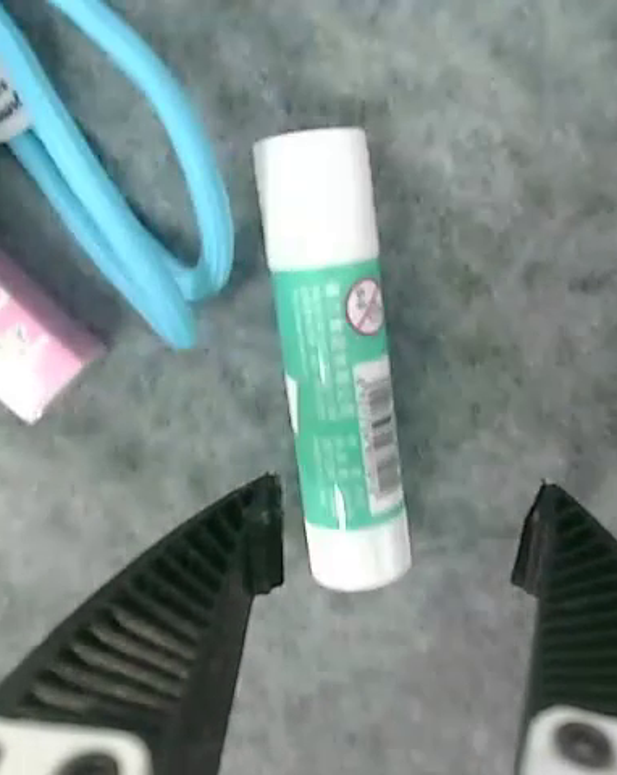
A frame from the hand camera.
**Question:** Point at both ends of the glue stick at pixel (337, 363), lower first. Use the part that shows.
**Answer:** (368, 589) and (304, 130)

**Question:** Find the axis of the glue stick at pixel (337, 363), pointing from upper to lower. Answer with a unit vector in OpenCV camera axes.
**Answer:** (0.14, 0.97, 0.18)

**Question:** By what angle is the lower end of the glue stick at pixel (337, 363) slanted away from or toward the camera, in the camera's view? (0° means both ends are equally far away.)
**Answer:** away by 10 degrees

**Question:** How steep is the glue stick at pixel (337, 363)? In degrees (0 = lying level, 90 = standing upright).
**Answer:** 0 degrees

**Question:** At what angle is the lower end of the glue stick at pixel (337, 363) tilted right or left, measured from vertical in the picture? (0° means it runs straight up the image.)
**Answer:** right by 8 degrees

